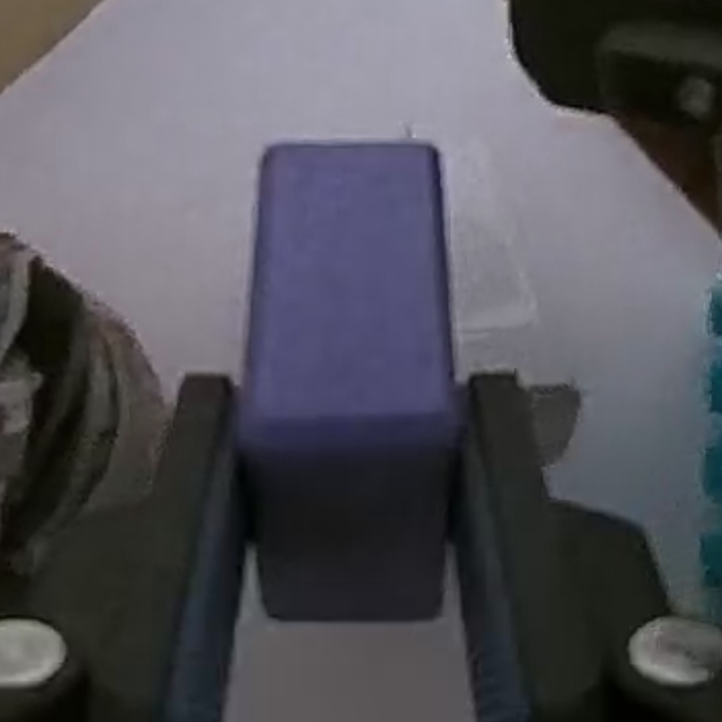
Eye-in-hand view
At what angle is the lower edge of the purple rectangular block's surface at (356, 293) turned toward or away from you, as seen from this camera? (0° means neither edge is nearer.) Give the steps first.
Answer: Normal (right, down, forward): (0.05, -0.57, -0.82)
Result: 38 deg toward
